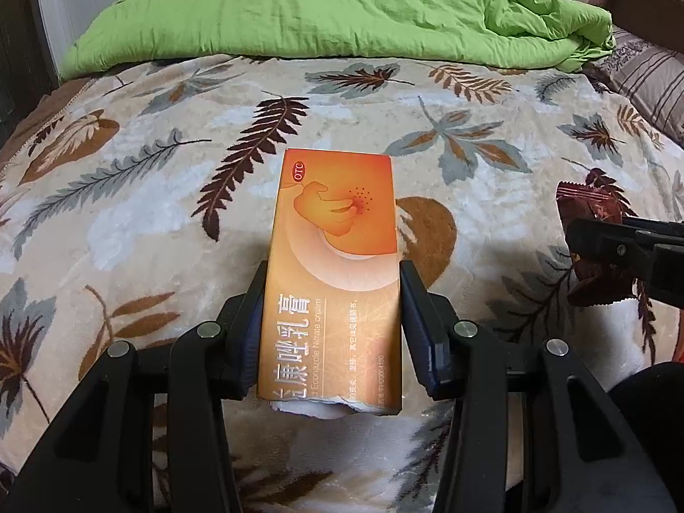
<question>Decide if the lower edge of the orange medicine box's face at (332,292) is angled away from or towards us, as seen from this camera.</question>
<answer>Towards.</answer>
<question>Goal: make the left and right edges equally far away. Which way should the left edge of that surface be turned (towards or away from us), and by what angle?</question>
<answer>Turn it 7 degrees away from us.</answer>
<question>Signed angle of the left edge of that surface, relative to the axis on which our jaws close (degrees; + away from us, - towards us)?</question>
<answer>-7</answer>
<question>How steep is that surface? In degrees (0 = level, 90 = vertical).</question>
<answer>15 degrees.</answer>
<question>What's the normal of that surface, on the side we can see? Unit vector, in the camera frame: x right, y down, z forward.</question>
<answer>(0.14, -0.40, -0.91)</answer>
